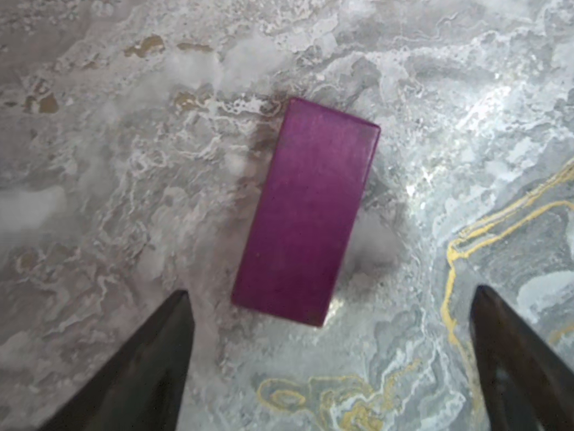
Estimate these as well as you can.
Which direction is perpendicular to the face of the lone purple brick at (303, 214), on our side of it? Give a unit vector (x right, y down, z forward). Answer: (0.00, 0.31, -0.95)
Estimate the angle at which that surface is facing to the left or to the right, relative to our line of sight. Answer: Right by 3°.
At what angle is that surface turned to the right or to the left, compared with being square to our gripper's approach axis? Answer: Right by 8°.
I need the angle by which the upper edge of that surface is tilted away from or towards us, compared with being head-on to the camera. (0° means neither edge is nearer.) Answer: Towards by 18°.
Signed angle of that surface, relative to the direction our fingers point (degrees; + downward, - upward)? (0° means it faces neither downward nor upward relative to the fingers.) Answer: -26
